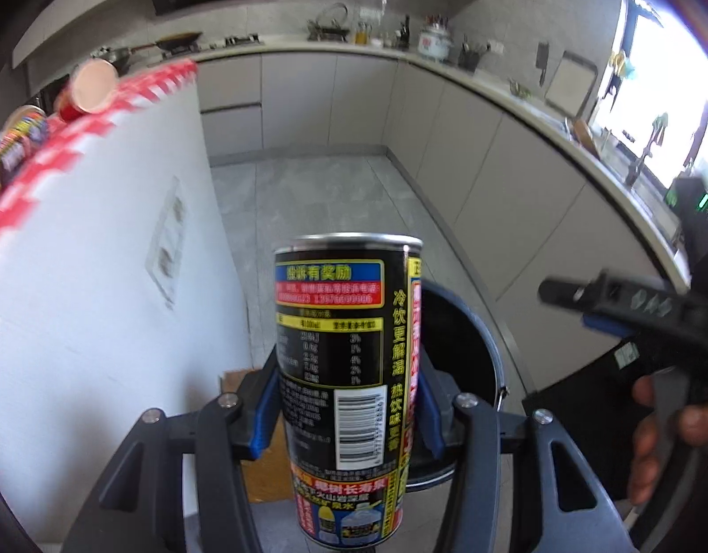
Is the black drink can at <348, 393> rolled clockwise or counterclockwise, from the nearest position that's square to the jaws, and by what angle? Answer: 2° CW
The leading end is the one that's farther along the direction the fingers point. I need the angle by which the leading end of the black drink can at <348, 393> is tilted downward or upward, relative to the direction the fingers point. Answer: 73° up
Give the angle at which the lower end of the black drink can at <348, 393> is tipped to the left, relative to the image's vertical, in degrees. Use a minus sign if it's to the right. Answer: 3
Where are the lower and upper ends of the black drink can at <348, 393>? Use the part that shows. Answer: <339, 548> and <355, 233>
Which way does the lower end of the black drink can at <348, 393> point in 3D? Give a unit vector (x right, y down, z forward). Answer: [-0.04, 1.00, -0.04]
